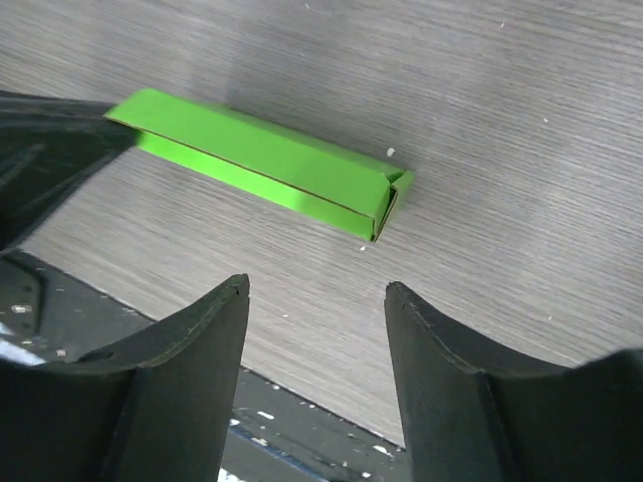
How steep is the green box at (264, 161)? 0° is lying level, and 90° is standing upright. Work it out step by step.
Ends: left (109, 101); right (398, 214)
Axis, right to left (right, down, forward): x=-0.90, y=-0.38, z=0.22
Up: x=-0.31, y=0.26, z=-0.92
Result: 1°.

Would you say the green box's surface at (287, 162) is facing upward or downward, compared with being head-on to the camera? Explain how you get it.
Normal (right, down, forward): x=0.00, y=-0.54, z=-0.84
Result: Up.

